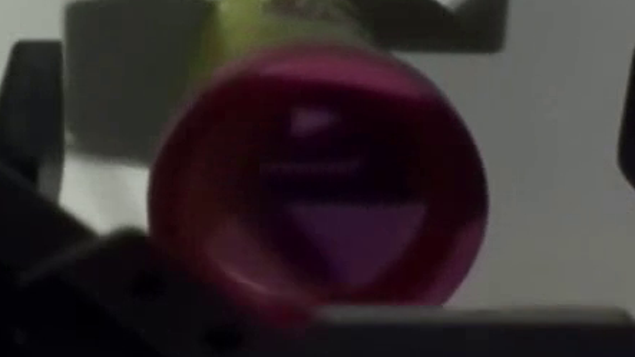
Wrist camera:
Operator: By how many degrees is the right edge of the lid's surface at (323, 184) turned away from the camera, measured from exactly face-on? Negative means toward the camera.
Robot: 6
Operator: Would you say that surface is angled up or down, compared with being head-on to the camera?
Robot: Down
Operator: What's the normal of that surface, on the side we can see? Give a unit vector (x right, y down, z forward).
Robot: [0.09, 0.41, -0.91]
